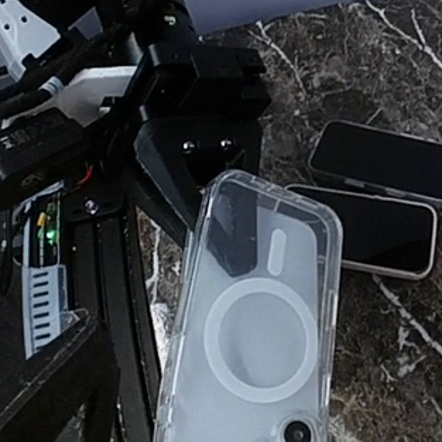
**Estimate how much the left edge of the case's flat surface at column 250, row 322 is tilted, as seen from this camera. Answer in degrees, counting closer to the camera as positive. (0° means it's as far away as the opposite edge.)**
24

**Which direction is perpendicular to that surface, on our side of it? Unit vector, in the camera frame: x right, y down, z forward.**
x=0.35, y=-0.26, z=-0.90

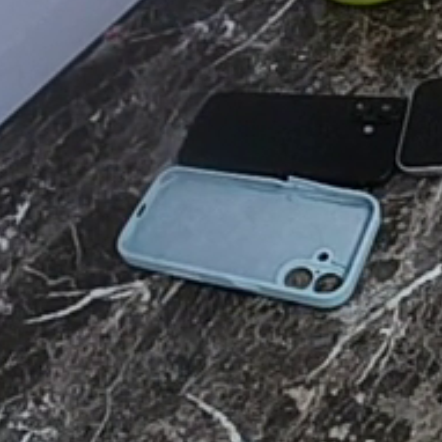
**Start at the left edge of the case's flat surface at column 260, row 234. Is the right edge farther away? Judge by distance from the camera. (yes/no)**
No

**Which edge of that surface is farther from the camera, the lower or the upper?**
The upper edge

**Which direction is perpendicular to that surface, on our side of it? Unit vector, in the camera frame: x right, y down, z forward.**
x=-0.28, y=-0.60, z=-0.75

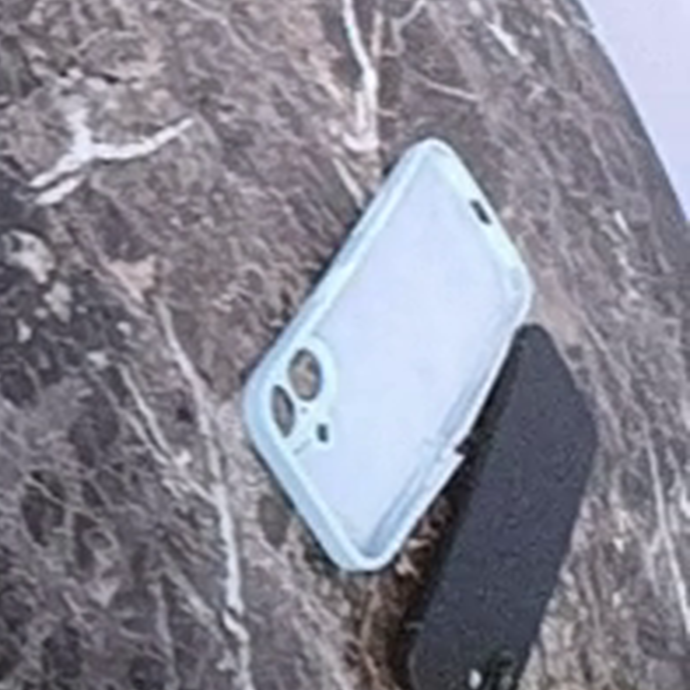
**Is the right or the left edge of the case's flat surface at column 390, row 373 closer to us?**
The left edge

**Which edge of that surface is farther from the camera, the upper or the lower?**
The upper edge

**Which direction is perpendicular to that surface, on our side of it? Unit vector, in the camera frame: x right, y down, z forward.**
x=0.69, y=-0.21, z=-0.69

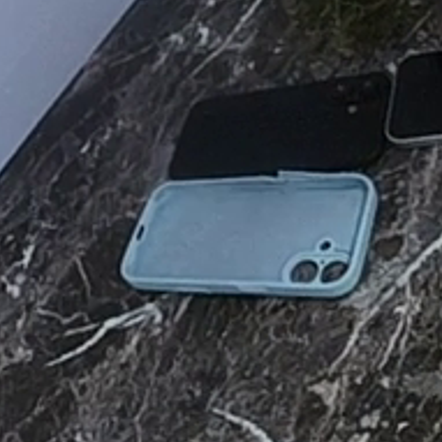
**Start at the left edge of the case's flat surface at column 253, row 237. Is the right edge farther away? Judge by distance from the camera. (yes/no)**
No

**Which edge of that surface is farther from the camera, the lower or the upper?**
The upper edge

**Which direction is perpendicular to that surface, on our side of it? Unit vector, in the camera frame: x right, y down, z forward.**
x=-0.43, y=-0.55, z=-0.72

